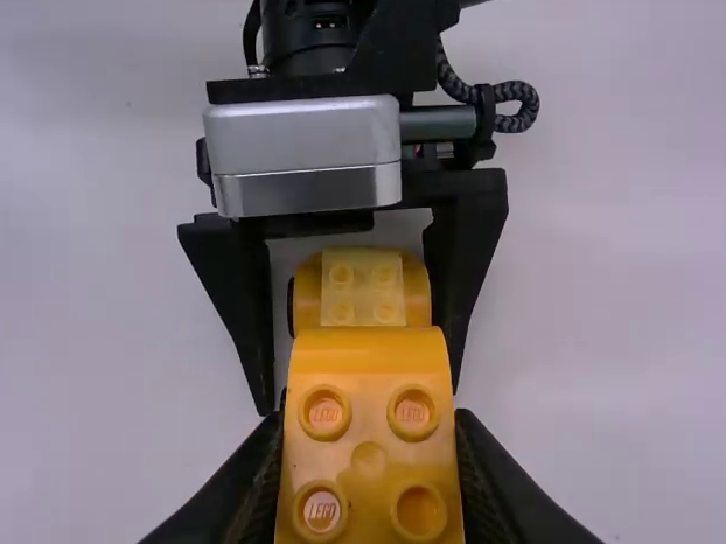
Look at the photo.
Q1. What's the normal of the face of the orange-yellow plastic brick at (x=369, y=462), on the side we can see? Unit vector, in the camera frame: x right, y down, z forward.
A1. x=-0.03, y=-0.52, z=-0.85

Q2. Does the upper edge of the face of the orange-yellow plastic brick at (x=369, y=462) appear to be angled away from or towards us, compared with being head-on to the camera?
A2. Away.

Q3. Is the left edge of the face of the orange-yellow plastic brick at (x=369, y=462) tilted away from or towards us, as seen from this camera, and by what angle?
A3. 1 degree away.

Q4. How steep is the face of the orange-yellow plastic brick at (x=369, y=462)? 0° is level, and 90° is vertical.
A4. 3 degrees.

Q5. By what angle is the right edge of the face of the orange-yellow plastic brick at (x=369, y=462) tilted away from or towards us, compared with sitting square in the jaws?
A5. 0 degrees.

